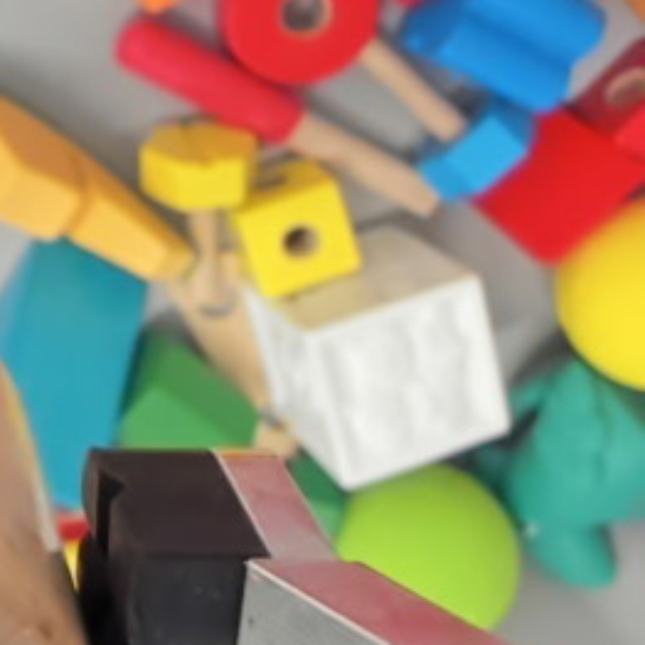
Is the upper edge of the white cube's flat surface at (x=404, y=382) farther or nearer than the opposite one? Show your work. Normal (right, down, forward): x=0.43, y=0.38, z=-0.82
Result: Nearer.
